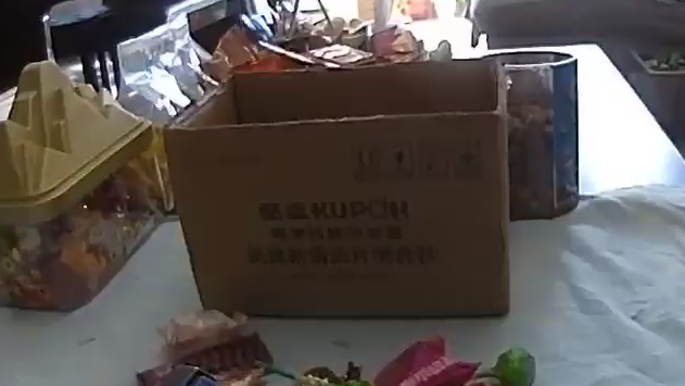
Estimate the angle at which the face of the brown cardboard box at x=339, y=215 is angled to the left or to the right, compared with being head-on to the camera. To the left by 15°
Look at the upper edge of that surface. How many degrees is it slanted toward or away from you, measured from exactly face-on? Toward me by 28°
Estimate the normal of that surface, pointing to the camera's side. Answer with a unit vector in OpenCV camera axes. [-0.22, 0.43, -0.87]
